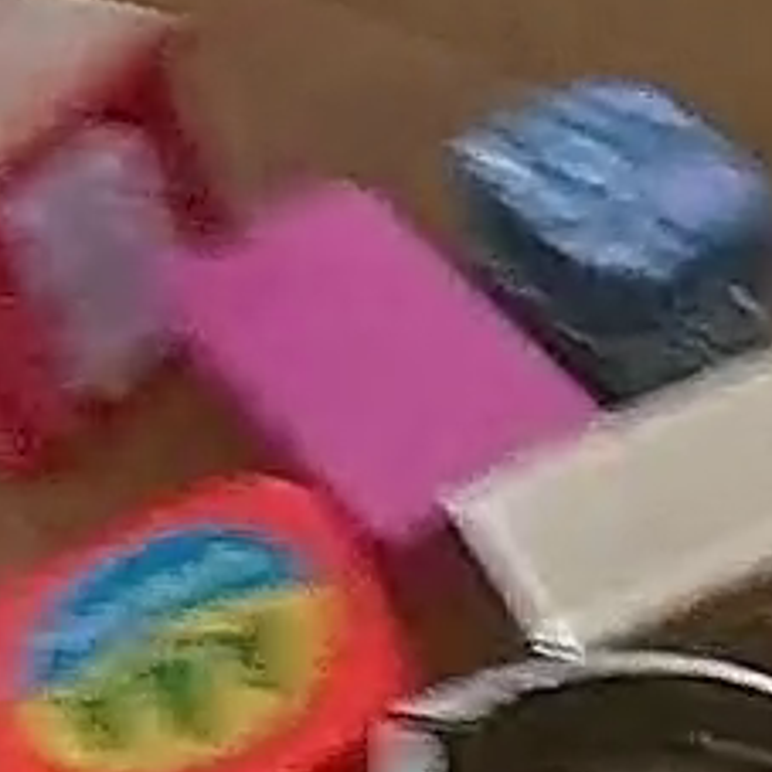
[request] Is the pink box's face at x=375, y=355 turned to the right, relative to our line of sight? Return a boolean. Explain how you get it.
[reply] Normal (right, down, forward): (-0.21, -0.68, -0.70)
Result: False
